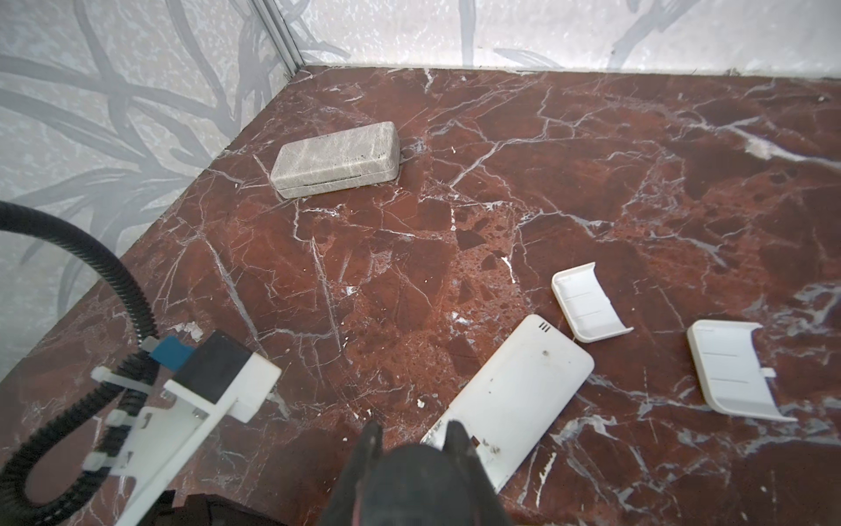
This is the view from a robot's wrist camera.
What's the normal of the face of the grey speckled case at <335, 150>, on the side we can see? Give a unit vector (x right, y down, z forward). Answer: (-0.22, -0.51, -0.83)
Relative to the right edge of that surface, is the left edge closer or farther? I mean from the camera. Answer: Farther
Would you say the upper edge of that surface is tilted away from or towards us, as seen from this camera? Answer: Away from us
